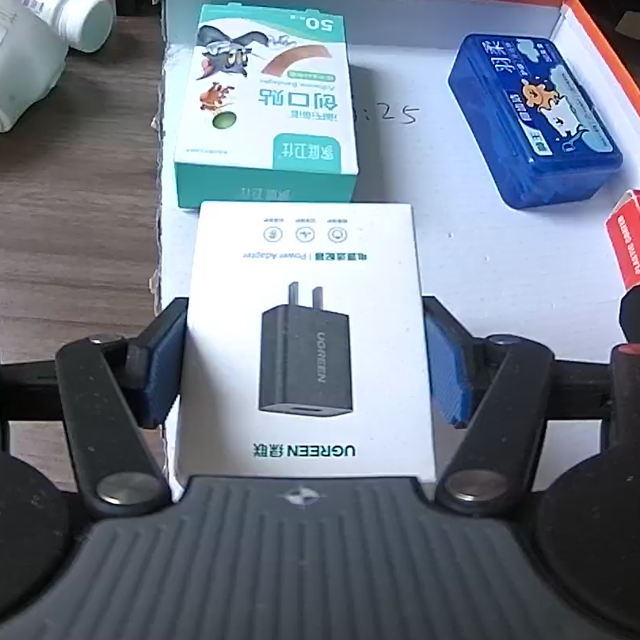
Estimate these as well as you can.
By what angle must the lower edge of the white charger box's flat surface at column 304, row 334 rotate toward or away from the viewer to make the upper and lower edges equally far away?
Turn it 24° away from the viewer.
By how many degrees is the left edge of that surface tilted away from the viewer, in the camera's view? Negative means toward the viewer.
0
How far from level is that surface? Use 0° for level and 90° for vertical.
7°.
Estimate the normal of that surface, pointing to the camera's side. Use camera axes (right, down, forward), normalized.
x=0.03, y=-0.42, z=-0.91
